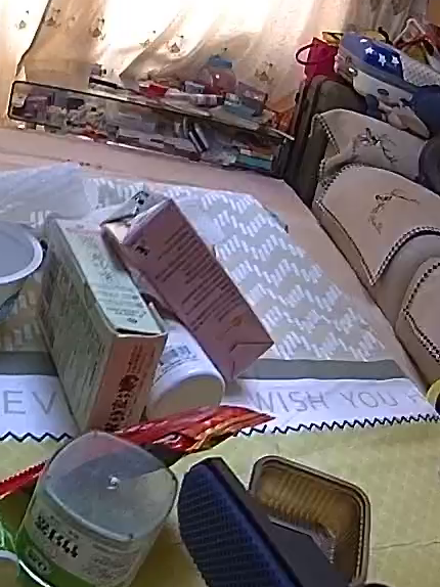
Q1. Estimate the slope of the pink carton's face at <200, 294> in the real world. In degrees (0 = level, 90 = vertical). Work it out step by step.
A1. Normal (right, down, forward): (0.43, 0.35, -0.83)
Up: (0.32, -0.84, -0.45)
Result: 77 degrees

